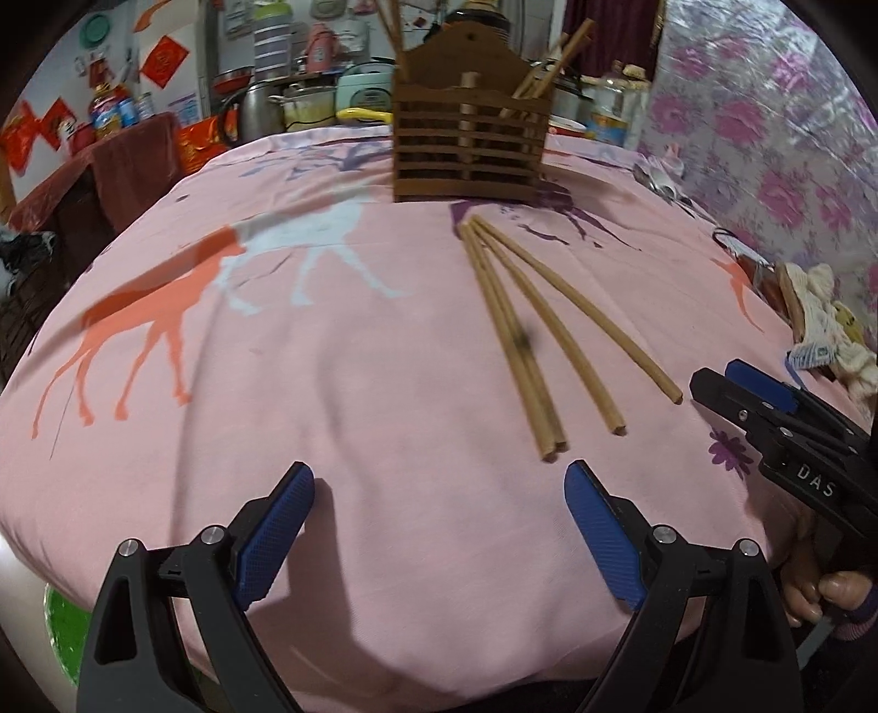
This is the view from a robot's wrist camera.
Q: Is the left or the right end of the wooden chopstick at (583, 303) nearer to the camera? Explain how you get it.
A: Ends: right (681, 402); left (472, 217)
Axis, left to right (right, down, forward): (0.48, 0.66, -0.57)
Result: right
